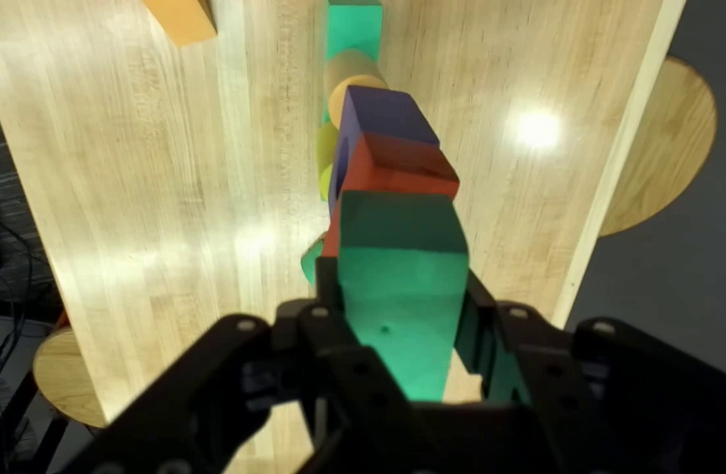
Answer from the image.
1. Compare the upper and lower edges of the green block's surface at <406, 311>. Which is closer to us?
Upper
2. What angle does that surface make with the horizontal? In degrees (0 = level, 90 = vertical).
9°
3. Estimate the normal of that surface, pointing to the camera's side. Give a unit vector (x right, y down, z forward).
(0.06, 0.40, -0.92)
